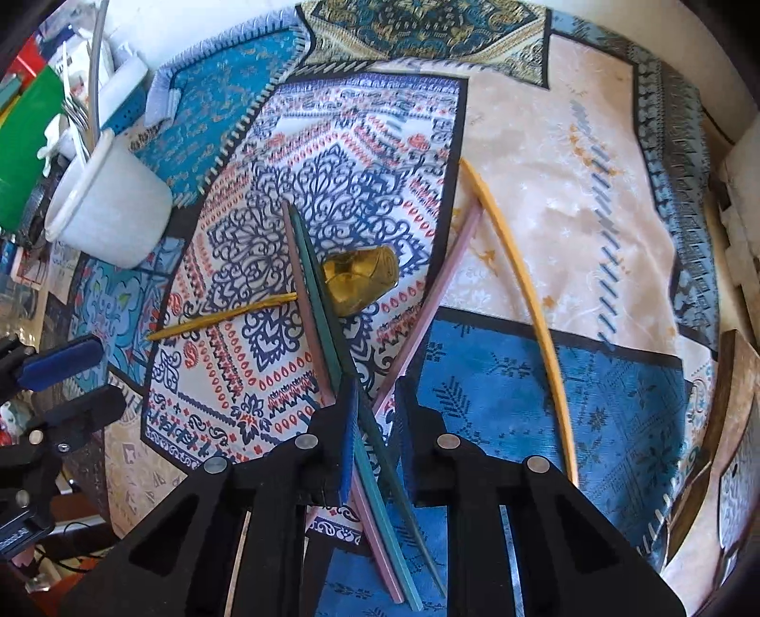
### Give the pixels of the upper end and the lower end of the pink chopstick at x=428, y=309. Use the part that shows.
x=480, y=203 and x=372, y=414

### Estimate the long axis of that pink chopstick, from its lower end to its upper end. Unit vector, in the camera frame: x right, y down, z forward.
[0.48, -0.87, 0.14]

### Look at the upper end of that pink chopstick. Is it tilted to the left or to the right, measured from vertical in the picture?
To the right.

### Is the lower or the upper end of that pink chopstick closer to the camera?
The lower end.

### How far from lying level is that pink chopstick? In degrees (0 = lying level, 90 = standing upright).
0 deg.

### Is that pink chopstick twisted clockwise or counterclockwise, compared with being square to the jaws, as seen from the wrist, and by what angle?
31 deg clockwise.

